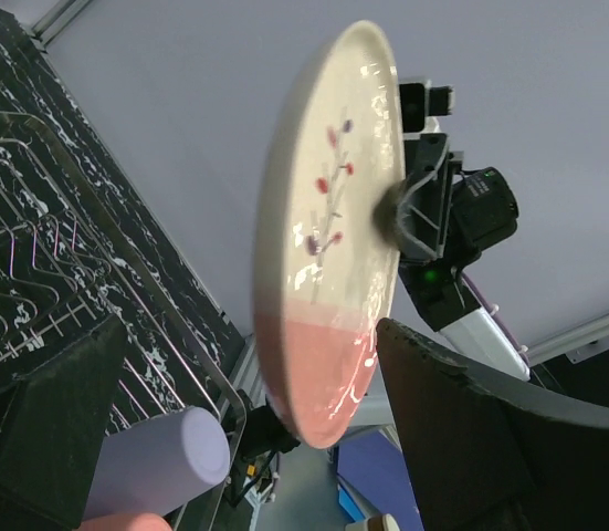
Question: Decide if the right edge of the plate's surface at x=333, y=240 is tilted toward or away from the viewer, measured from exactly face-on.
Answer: Away

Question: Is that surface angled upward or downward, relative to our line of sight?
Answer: Down

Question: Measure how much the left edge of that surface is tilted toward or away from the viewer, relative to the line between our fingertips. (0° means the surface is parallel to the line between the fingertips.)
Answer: Toward by 61°

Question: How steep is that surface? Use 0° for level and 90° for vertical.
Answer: 37°

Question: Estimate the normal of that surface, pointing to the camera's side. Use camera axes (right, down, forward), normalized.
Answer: x=0.92, y=0.11, z=-0.37

